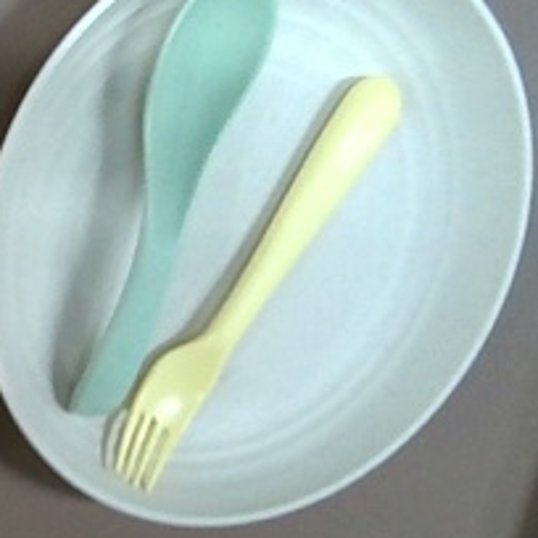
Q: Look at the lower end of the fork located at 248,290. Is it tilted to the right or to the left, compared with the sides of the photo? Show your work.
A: Ends: lower 118,475; upper 396,81
Result: left
